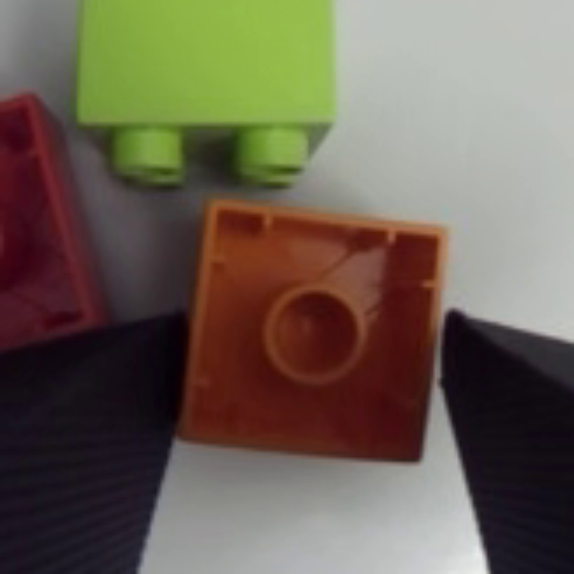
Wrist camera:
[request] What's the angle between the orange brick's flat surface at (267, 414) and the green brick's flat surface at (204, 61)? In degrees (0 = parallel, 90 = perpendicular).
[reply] 7 degrees.
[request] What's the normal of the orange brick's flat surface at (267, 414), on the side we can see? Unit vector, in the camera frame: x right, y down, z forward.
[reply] (-0.01, -0.07, -1.00)
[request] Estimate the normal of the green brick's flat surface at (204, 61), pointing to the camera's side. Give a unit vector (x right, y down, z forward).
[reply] (0.08, 0.01, -1.00)
